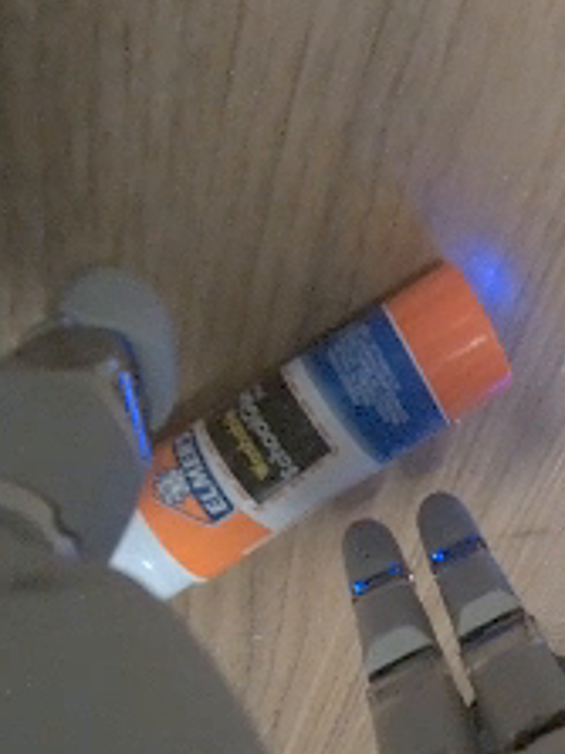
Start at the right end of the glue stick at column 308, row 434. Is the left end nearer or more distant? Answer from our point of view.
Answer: more distant
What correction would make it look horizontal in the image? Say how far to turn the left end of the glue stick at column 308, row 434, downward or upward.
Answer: turn it up by 34 degrees
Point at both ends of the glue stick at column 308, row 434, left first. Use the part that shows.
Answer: column 116, row 566 and column 485, row 313
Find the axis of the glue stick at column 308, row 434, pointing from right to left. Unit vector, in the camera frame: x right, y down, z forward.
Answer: x=-0.82, y=0.55, z=0.15
